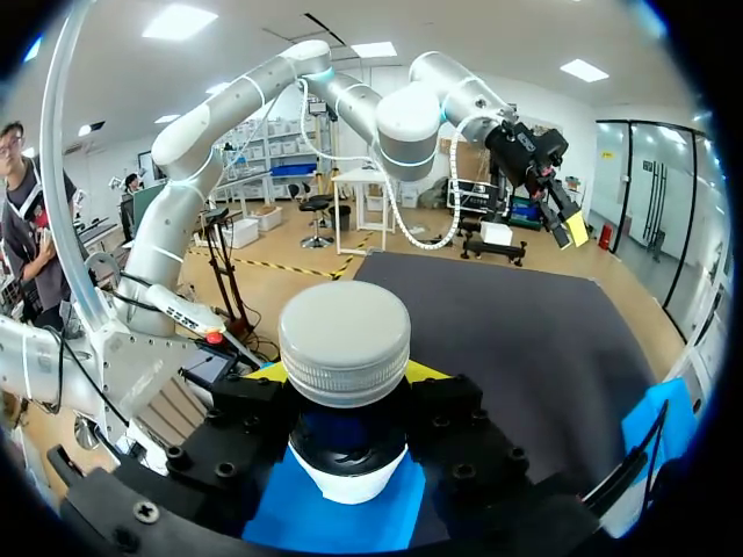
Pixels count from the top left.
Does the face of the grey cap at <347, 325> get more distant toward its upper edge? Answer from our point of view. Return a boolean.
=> True
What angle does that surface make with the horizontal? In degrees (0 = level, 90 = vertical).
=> 10°
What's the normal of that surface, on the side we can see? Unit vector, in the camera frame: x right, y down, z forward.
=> (0.06, -0.76, -0.64)
